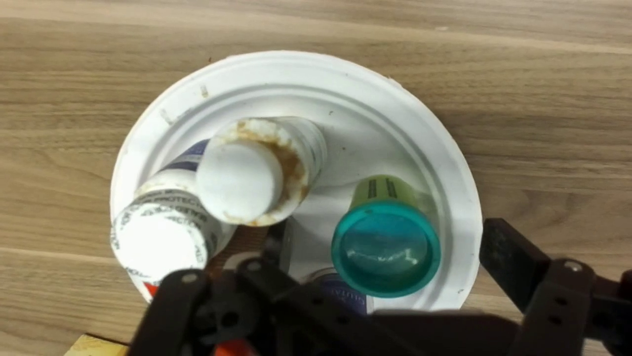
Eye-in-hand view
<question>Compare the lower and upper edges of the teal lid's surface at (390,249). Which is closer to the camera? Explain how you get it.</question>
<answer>Normal (right, down, forward): (-0.17, 0.26, -0.95)
Result: Upper.</answer>
